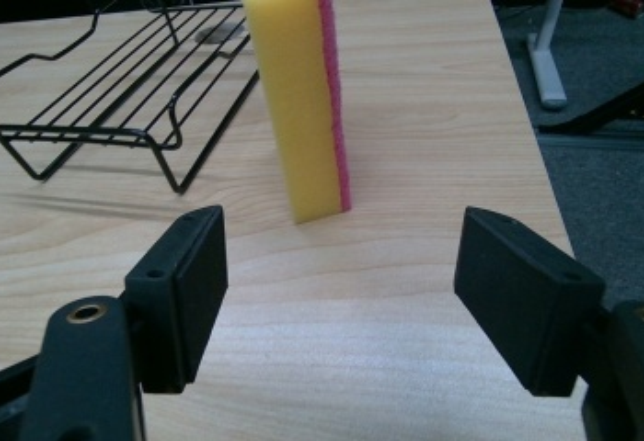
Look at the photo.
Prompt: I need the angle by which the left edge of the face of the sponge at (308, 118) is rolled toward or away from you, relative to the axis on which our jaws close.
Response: toward me by 10 degrees

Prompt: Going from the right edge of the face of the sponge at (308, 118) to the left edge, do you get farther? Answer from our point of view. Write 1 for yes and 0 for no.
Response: 0

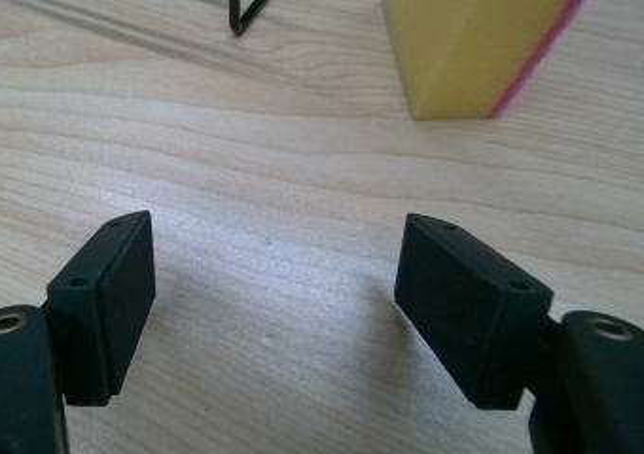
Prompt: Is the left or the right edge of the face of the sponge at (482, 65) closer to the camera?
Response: the left edge

